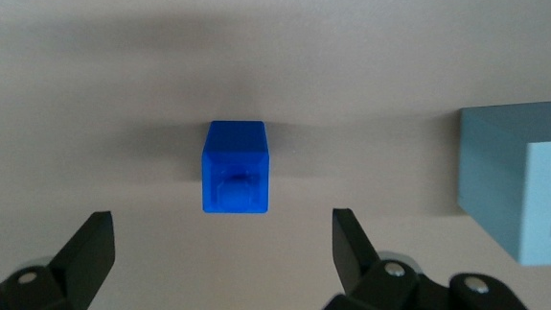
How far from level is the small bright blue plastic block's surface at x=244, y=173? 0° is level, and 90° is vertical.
9°

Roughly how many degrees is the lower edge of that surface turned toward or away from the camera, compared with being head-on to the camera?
Away from the camera by 18°

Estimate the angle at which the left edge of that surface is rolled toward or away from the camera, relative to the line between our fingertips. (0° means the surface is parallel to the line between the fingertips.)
Toward the camera by 2°

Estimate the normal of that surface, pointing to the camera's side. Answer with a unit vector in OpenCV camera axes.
x=0.10, y=0.26, z=-0.96

